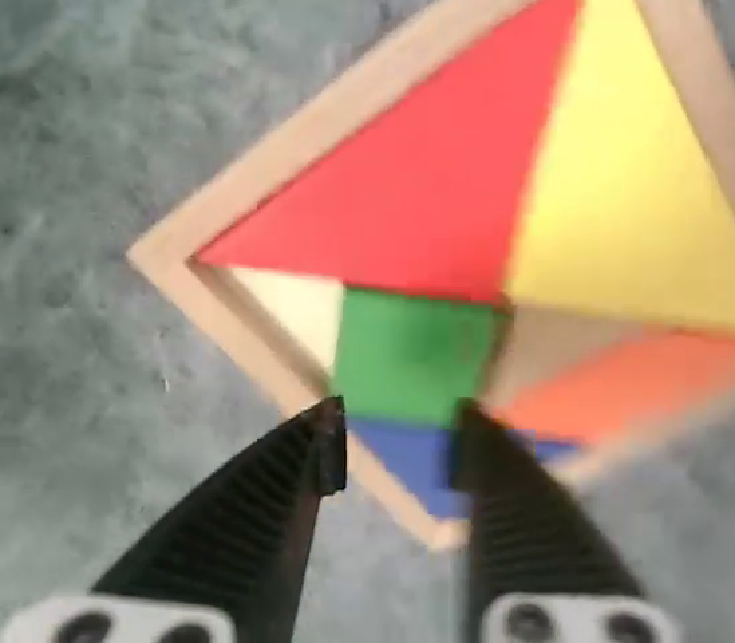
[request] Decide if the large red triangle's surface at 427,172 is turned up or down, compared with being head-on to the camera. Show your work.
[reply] Normal (right, down, forward): x=-0.08, y=0.49, z=-0.87
Result: down
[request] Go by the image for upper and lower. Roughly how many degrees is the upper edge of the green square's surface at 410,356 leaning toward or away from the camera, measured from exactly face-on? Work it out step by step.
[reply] Normal (right, down, forward): x=-0.07, y=0.47, z=-0.88
Result: toward the camera by 31 degrees
